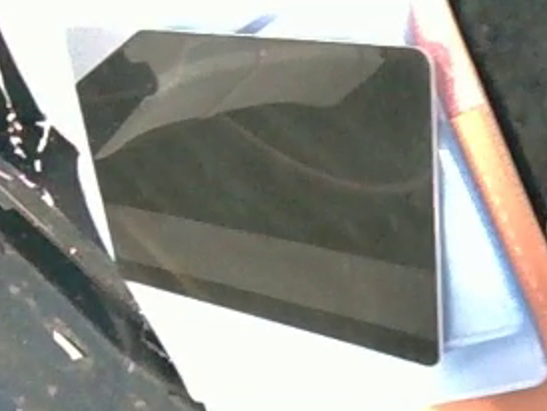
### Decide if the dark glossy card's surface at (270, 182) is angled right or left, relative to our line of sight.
left

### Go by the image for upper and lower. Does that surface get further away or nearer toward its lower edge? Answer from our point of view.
further away

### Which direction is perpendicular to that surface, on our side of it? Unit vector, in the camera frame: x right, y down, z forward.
(-0.65, 0.32, -0.68)

